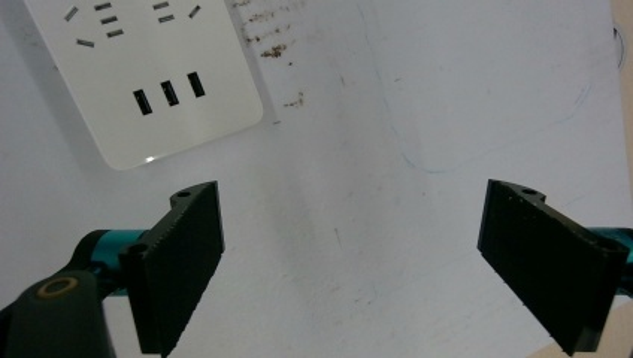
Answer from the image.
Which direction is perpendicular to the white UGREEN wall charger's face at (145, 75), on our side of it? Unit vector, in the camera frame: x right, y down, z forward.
[0.22, 0.14, -0.97]
